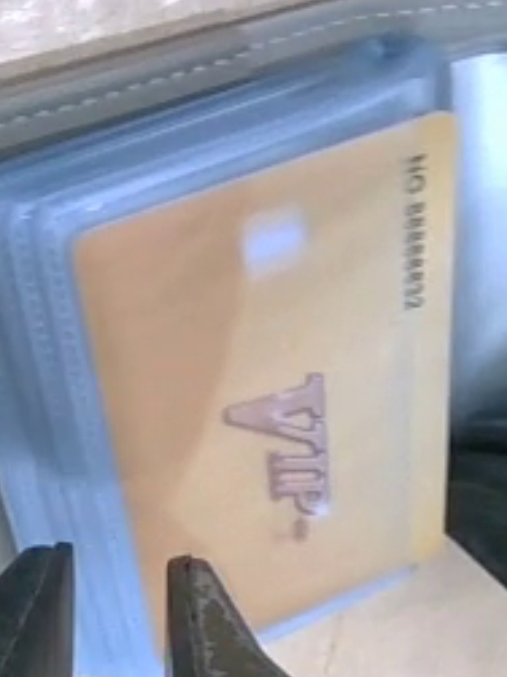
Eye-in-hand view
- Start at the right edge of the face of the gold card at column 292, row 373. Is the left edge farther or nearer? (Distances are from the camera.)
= Nearer.
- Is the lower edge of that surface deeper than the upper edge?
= Yes.
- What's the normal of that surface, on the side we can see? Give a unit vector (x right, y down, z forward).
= (0.41, 0.52, -0.75)
